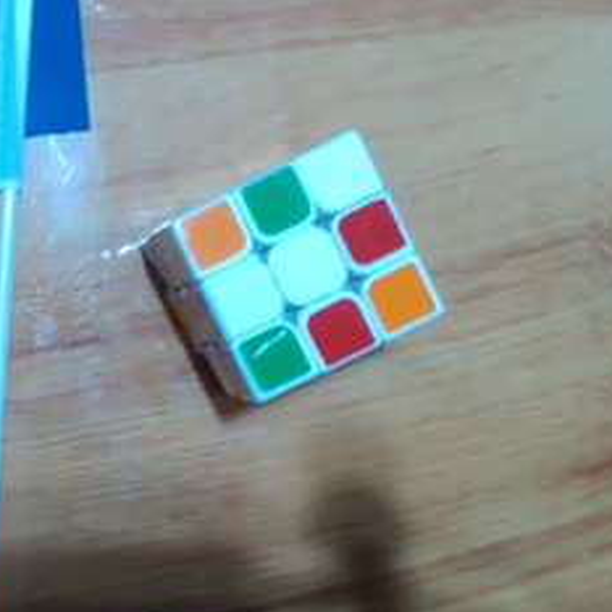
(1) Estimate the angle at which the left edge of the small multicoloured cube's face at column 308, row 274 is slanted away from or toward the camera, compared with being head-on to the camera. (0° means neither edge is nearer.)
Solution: 14° toward the camera
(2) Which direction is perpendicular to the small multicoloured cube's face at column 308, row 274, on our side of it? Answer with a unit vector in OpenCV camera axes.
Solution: (0.23, -0.02, -0.97)
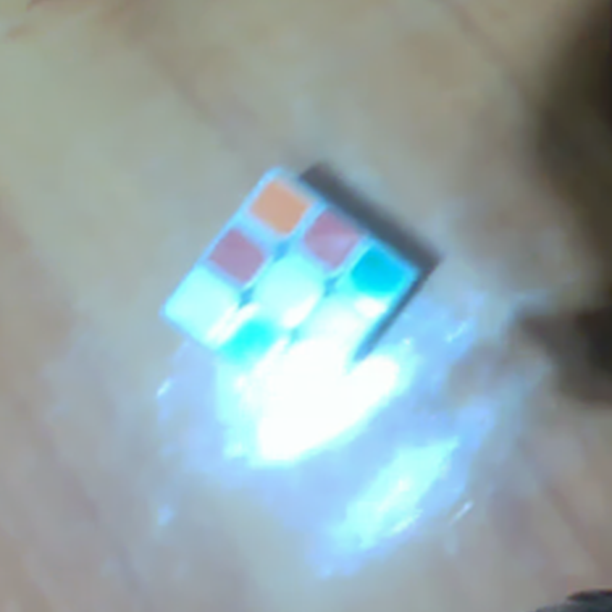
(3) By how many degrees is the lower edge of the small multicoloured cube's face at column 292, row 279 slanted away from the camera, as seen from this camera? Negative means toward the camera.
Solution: 1
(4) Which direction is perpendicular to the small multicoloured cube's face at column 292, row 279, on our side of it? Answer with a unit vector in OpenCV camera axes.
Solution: (-0.11, 0.04, -0.99)
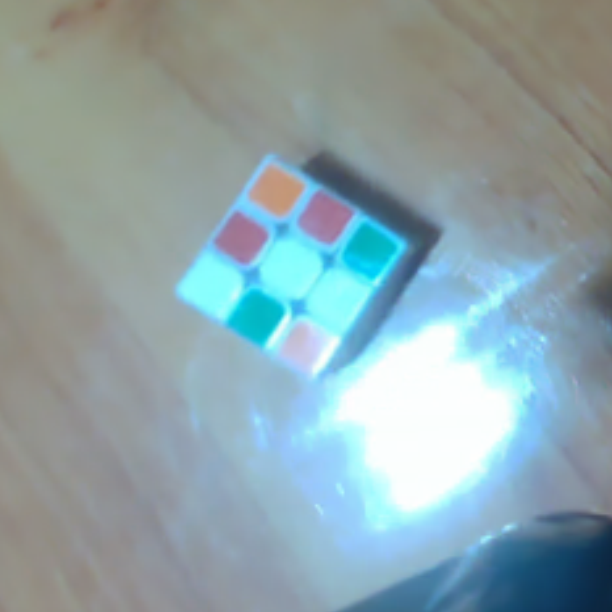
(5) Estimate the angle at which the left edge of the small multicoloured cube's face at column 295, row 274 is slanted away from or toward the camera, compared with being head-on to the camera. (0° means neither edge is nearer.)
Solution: 11° away from the camera
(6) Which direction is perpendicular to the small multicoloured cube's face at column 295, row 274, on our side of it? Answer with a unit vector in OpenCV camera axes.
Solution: (-0.18, 0.03, -0.98)
